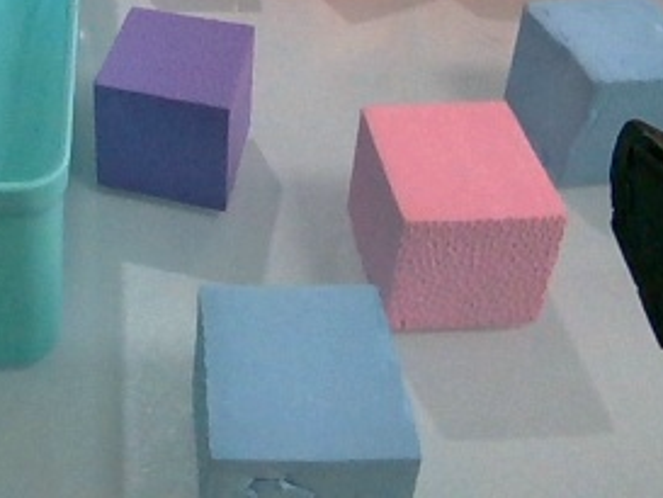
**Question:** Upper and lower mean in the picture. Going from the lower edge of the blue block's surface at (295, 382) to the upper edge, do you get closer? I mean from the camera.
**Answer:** no

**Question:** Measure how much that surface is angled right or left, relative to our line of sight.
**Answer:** right by 6°

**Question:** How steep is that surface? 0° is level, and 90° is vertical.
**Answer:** 1°

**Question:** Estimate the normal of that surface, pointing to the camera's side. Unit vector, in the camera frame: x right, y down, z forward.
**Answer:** [0.11, -0.65, -0.75]

